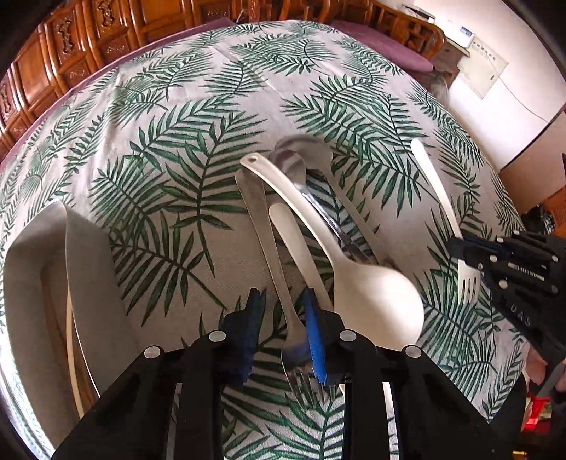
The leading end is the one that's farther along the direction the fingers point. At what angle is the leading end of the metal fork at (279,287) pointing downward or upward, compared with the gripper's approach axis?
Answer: 56 deg upward
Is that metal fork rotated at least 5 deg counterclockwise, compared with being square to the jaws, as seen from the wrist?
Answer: yes
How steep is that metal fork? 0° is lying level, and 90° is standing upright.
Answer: 1 deg
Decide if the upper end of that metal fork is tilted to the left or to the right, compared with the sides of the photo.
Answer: to the left
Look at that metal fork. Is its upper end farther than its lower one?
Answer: yes
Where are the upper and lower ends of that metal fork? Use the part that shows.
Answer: (248,167) and (313,405)
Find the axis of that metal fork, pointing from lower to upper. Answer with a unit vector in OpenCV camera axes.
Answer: [-0.26, -0.90, 0.34]
